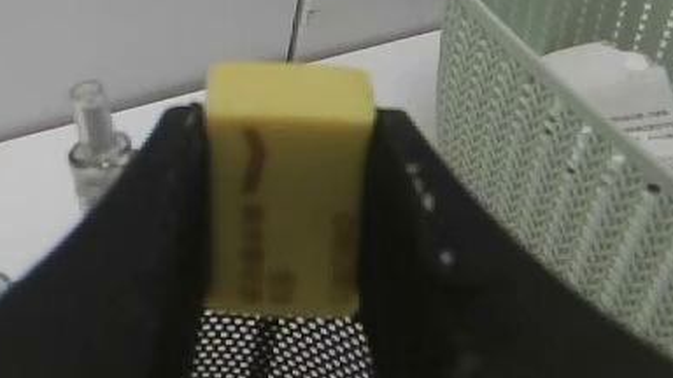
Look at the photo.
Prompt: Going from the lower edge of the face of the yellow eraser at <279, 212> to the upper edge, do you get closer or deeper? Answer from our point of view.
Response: Closer

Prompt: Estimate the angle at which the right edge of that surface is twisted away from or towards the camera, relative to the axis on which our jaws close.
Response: 1° towards

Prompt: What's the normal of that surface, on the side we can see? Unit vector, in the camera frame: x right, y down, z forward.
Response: [0.04, 0.60, -0.80]

